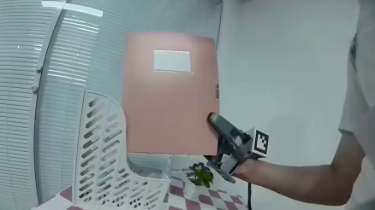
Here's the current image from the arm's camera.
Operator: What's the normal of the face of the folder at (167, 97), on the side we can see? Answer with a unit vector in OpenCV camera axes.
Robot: (0.32, -0.19, -0.93)
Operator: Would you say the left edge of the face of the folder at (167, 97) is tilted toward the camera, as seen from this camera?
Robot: Yes.
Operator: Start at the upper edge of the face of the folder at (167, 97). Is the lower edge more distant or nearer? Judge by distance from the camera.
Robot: Nearer.
